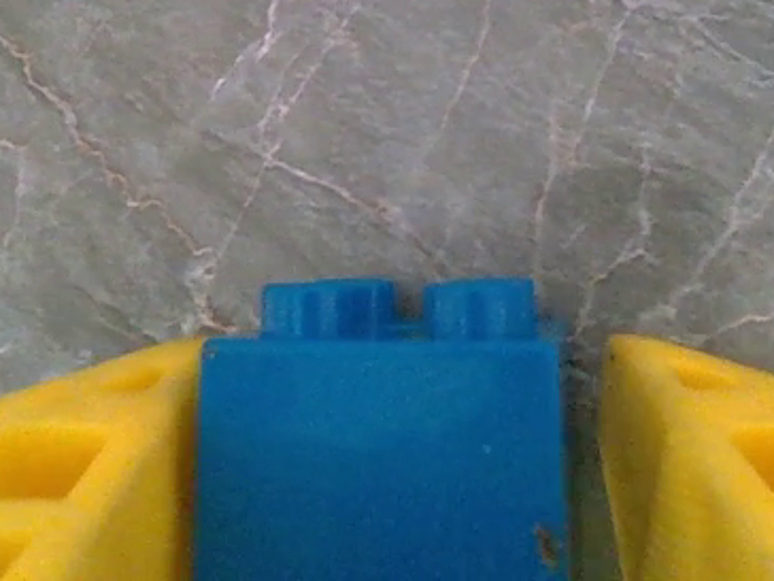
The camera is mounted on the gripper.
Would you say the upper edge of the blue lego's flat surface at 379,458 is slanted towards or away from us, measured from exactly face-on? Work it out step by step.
Normal (right, down, forward): x=-0.09, y=0.11, z=-0.99
Result: towards
